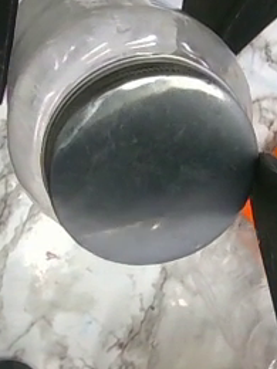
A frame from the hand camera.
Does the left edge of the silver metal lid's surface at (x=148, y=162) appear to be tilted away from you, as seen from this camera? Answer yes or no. no
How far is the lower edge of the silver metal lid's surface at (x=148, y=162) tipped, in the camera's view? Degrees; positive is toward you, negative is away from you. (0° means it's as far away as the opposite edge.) -25
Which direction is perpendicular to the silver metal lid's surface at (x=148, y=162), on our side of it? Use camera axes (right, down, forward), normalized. x=0.18, y=0.45, z=-0.87
